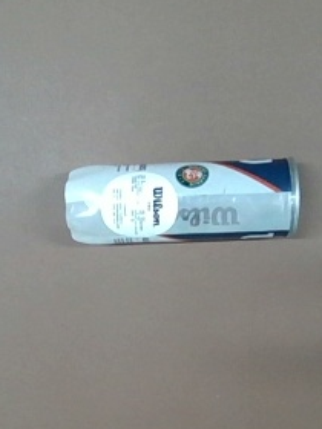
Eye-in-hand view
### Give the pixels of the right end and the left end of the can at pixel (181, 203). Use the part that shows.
(299, 195) and (66, 211)

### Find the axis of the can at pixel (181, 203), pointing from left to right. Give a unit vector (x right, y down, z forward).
x=1.00, y=-0.07, z=-0.04

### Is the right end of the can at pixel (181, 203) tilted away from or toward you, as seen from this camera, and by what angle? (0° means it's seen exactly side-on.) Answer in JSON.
{"direction": "toward", "degrees": 1}

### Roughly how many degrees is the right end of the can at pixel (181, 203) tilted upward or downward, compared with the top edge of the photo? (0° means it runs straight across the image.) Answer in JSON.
{"direction": "up", "degrees": 4}

